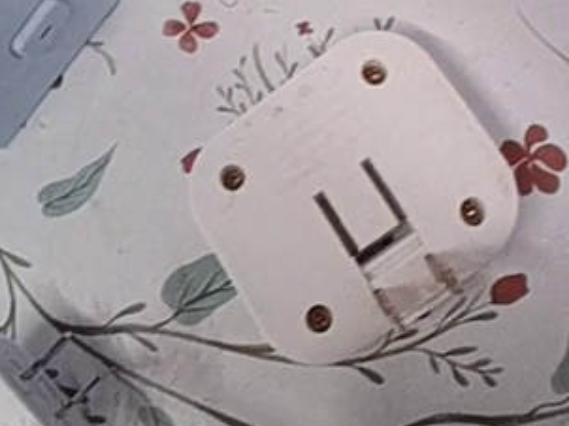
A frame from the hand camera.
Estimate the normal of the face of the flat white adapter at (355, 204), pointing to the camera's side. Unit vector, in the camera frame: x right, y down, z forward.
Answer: (-0.12, -0.13, -0.98)
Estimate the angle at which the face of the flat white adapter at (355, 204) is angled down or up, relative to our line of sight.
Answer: up by 8°
